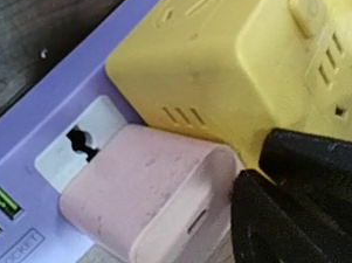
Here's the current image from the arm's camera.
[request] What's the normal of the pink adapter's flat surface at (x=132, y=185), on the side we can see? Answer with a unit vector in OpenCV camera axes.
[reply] x=-0.50, y=-0.59, z=-0.63
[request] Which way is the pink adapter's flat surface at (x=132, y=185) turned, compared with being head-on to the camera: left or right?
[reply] Left
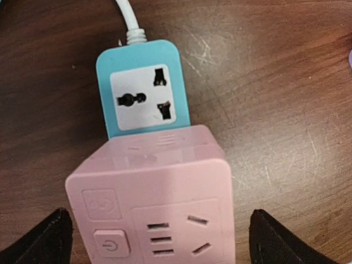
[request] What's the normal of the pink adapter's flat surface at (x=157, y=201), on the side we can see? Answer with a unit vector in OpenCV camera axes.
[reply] x=0.01, y=0.20, z=-0.98
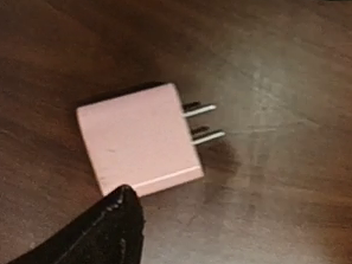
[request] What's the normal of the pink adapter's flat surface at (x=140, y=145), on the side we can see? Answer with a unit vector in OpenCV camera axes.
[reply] x=0.12, y=0.12, z=-0.99
